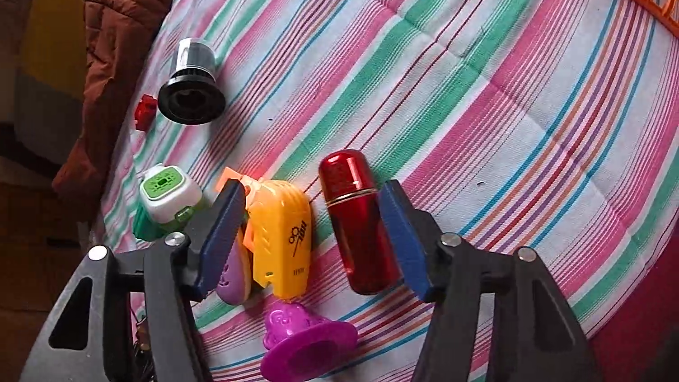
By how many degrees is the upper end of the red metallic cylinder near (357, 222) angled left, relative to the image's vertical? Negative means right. 14
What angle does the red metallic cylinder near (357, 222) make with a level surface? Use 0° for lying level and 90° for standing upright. 1 degree
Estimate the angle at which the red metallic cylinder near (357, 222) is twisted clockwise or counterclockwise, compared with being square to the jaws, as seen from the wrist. counterclockwise by 15 degrees
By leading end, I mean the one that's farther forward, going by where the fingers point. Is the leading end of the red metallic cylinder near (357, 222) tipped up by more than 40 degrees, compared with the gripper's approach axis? yes
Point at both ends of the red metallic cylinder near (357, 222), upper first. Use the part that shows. (340, 150) and (374, 293)
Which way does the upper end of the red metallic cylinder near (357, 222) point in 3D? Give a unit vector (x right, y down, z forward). (-0.23, -0.96, 0.13)
